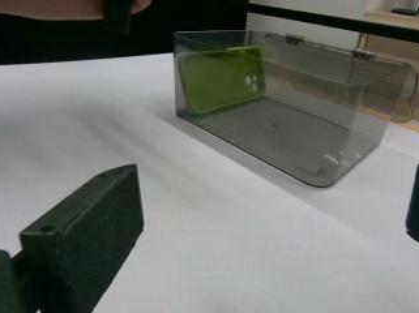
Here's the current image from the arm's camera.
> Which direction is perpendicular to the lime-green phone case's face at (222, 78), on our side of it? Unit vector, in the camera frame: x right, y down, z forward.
(-0.75, 0.33, -0.57)
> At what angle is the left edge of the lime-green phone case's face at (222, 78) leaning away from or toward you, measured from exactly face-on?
away from me by 47 degrees
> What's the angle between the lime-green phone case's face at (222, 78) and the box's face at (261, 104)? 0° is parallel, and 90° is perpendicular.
1 degree
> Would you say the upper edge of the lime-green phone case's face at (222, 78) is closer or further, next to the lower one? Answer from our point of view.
closer
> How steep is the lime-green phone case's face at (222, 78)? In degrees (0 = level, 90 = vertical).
89 degrees
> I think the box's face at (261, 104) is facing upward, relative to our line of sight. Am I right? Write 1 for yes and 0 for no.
0
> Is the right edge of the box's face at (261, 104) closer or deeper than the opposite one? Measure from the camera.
closer
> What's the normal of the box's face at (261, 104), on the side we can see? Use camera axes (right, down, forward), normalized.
(-0.74, 0.34, -0.59)
